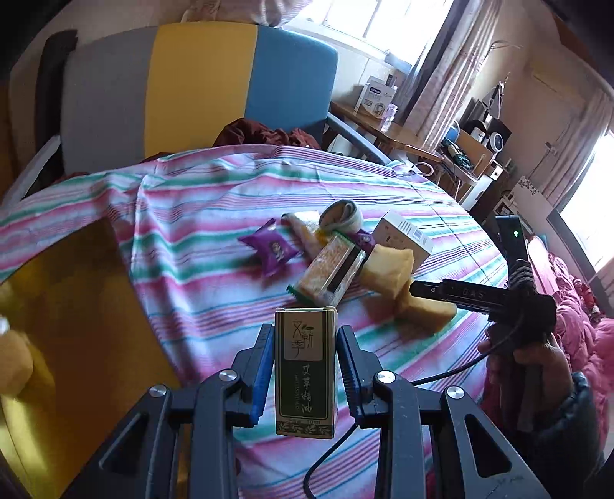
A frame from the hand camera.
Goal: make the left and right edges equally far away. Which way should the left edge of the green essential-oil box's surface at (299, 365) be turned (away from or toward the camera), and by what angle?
Turn it 12° toward the camera.
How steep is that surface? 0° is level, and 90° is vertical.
35°.
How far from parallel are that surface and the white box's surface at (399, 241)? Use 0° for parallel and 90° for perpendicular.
52°.
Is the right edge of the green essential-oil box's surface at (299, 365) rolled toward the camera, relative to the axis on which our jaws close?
Yes.
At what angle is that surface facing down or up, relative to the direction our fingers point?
34° up.
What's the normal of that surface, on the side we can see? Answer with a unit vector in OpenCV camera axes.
[-0.18, -0.39, -0.90]
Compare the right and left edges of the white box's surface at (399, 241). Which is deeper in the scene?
Left.
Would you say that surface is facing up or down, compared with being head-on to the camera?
Down.
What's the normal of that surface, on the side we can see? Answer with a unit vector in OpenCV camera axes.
[-0.54, 0.40, -0.74]
